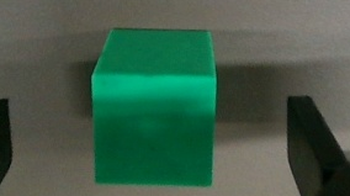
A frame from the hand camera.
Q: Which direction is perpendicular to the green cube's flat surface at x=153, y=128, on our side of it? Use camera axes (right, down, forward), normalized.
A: [-0.04, 0.45, -0.89]
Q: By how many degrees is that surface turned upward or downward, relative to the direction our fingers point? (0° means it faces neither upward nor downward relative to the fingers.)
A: down by 1 degree
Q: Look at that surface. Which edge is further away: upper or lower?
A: lower
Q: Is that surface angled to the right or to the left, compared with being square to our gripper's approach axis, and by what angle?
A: left by 2 degrees
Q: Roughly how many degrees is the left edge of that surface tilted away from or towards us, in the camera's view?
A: away by 5 degrees
